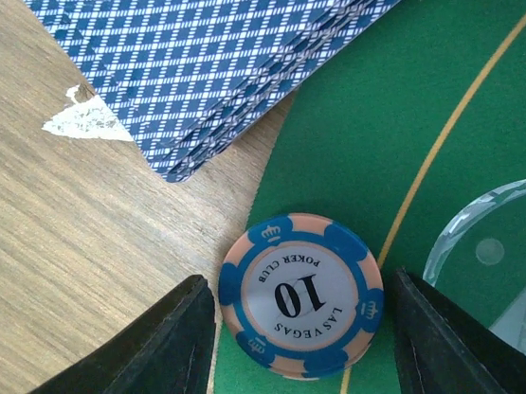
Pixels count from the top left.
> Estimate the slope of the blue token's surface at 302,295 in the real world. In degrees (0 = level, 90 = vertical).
1°
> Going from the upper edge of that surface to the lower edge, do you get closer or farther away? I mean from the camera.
farther away
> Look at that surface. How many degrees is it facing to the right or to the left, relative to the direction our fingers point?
to the left by 6°
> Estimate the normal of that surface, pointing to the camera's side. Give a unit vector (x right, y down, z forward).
x=-0.21, y=0.18, z=-0.96
